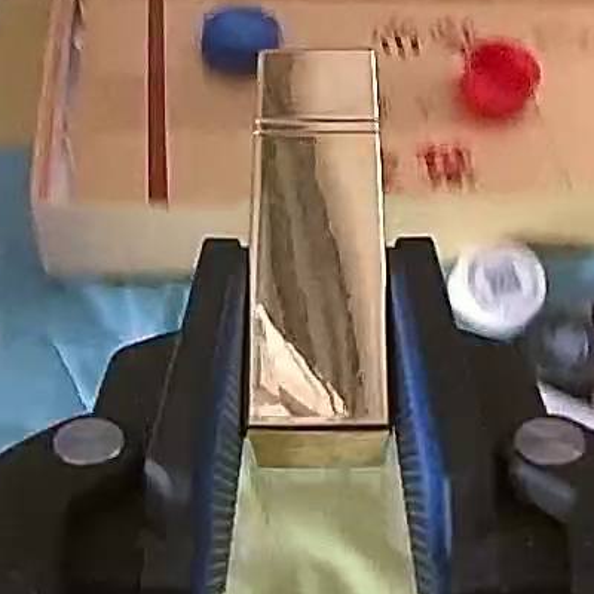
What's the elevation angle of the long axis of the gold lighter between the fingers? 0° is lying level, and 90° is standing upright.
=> 21 degrees
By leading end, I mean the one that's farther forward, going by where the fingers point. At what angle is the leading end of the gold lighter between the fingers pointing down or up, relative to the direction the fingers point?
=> up by 42 degrees
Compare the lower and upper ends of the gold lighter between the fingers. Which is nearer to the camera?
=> the lower end
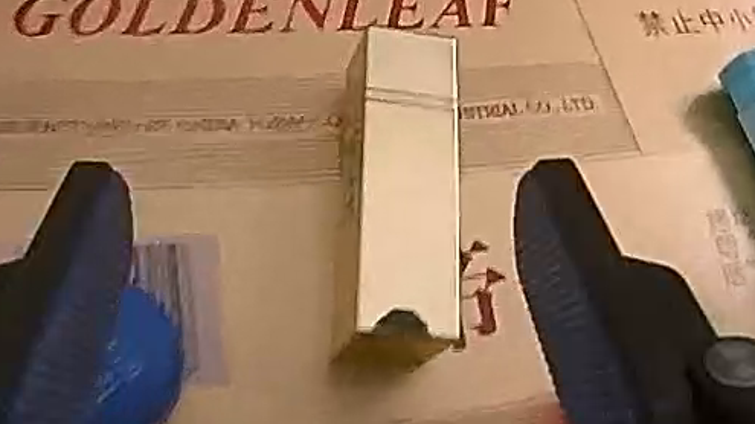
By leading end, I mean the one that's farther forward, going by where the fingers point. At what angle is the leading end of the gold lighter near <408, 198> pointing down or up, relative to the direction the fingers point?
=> up by 37 degrees
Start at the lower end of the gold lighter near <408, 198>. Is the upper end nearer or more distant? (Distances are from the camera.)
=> more distant
